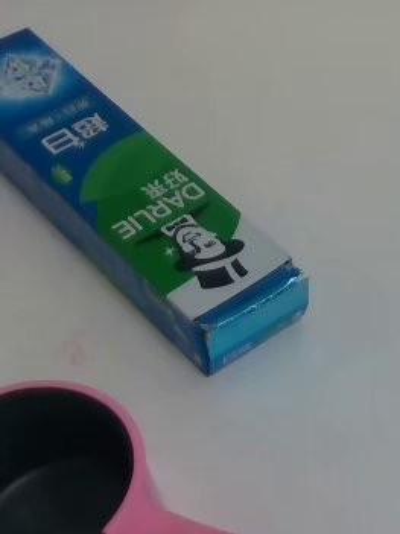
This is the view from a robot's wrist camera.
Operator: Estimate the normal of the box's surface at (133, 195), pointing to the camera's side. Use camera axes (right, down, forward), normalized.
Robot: (-0.19, -0.64, -0.74)
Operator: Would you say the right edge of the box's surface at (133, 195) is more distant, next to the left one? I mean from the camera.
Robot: nope
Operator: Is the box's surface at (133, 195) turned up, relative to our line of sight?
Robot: yep
